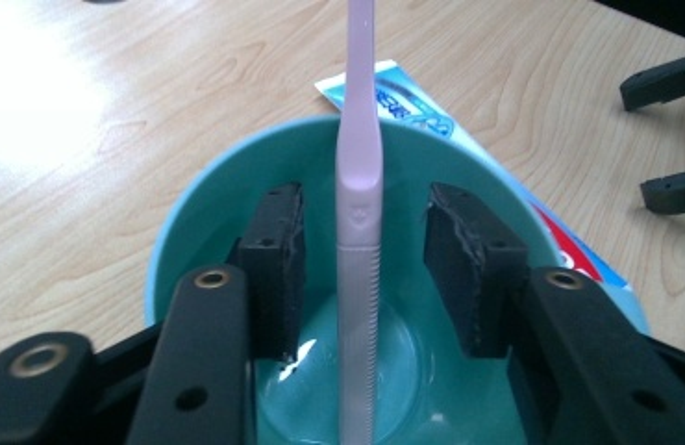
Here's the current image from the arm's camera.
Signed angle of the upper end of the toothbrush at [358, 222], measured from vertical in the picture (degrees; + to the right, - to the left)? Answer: 1
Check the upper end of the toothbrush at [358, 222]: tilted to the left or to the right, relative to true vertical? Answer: Left
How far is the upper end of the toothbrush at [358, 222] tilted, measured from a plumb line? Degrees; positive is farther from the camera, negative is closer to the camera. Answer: 37
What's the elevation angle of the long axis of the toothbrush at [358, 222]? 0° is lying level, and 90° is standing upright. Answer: 51°
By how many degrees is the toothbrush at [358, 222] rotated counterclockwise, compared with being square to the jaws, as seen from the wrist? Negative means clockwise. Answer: 0
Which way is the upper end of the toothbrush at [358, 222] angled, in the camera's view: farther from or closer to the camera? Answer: Closer
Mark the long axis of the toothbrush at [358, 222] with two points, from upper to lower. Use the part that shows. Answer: [362, 0] and [355, 444]
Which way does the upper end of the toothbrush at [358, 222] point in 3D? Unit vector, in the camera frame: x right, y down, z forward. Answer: [0.00, -0.94, -0.35]
